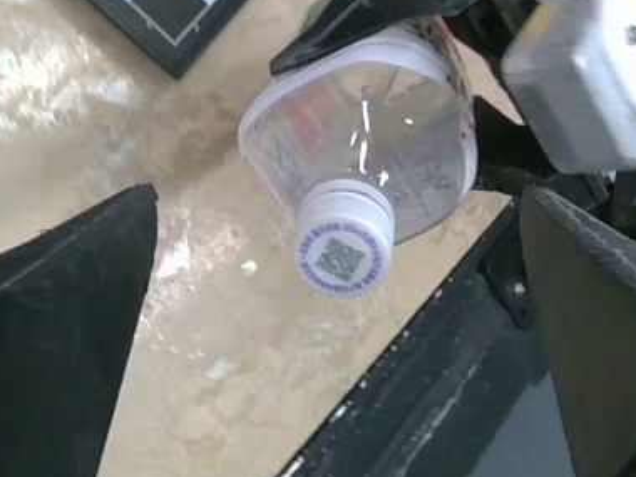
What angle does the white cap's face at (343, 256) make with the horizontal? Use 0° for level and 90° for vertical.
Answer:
52°.
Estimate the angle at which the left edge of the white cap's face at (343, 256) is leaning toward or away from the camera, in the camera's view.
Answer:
6° away from the camera.
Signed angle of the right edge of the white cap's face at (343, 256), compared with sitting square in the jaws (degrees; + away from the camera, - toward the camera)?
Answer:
-4
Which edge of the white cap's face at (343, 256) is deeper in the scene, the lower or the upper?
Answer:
The lower edge.
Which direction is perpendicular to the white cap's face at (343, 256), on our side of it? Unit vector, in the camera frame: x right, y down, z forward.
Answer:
(-0.13, 0.50, -0.86)
